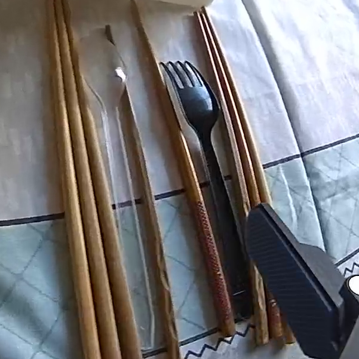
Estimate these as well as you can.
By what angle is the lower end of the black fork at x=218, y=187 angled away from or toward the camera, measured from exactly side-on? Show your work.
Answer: Ends: lower x=242, y=319; upper x=184, y=56
Axis, upper to lower (right, down, forward): (0.22, 0.97, -0.09)
Result: toward by 3 deg
